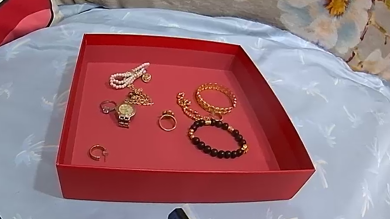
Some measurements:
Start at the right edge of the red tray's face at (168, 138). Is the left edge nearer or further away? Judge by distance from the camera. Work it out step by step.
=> Normal (right, down, forward): (0.24, -0.75, -0.62)
Result: Nearer
